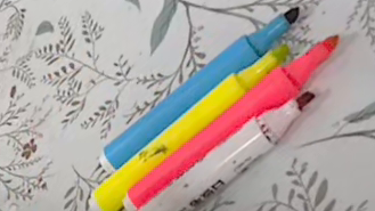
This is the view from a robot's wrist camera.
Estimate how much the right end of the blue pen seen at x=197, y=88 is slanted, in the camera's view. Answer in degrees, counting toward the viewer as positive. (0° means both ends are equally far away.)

12

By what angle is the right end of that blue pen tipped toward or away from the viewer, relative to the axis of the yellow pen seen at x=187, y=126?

0°

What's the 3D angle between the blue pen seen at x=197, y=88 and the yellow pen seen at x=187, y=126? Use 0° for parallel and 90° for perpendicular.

2°

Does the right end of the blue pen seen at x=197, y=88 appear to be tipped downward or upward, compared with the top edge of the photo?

up

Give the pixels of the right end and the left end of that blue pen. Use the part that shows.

x=300, y=9 and x=101, y=163

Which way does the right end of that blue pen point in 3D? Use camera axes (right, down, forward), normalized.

[0.79, -0.57, -0.22]

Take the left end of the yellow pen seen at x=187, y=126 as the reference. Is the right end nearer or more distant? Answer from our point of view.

nearer

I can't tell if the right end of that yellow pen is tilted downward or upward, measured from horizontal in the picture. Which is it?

up

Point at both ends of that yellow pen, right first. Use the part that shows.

x=287, y=45 and x=93, y=203

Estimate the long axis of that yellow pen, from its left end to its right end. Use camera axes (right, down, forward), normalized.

[0.77, -0.60, -0.23]

